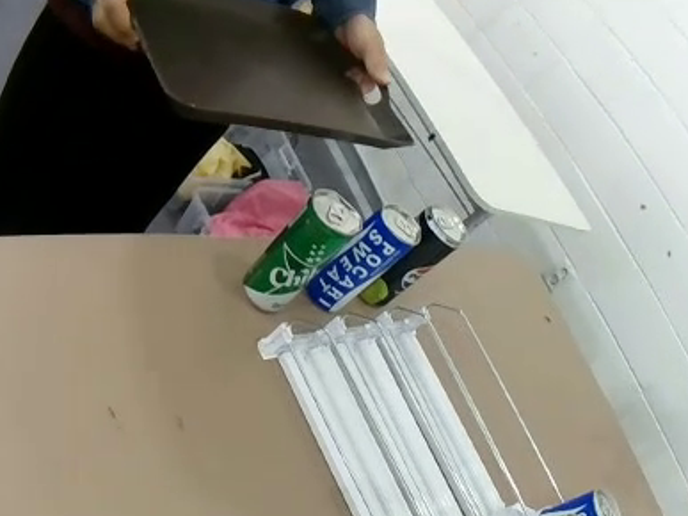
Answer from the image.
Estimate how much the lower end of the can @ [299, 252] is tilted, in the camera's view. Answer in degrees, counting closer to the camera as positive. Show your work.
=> Ends: lower [251, 302]; upper [347, 202]
Axis, upper to lower (right, down, forward): (-0.61, 0.58, 0.54)
Result: -35
